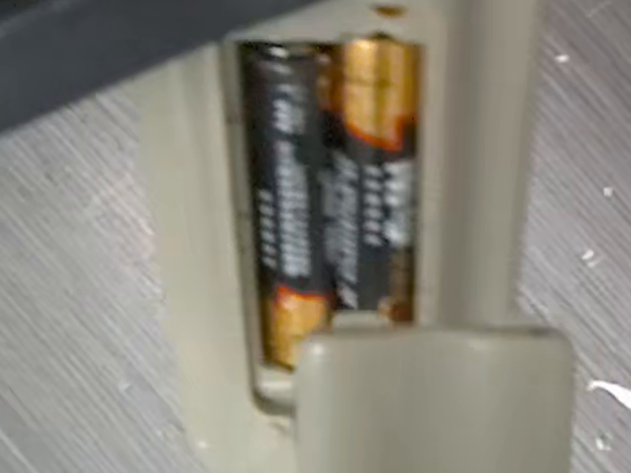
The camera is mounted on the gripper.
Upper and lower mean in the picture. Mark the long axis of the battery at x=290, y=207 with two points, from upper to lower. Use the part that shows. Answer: x=291, y=44 and x=289, y=369
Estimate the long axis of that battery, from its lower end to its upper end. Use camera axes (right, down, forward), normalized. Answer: x=0.02, y=-0.88, z=-0.47
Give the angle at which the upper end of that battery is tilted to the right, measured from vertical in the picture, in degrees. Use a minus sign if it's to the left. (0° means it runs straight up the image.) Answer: 0
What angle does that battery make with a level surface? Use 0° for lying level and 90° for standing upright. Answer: 19 degrees
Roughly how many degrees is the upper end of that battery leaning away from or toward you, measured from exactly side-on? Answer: toward by 27 degrees
